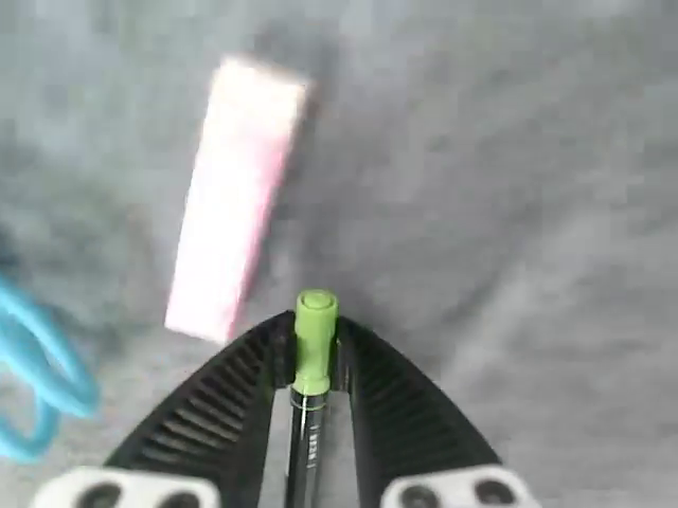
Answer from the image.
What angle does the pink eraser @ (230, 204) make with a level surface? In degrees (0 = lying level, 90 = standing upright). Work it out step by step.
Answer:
Ends: upper (265, 65); lower (196, 339)
Axis, lower to upper (right, down, forward): (0.32, -0.84, -0.43)
Up: (-0.06, 0.47, -0.88)
Result: 2°
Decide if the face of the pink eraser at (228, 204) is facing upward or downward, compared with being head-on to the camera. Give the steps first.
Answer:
Normal (right, down, forward): (-0.05, 0.44, -0.90)
Result: Down
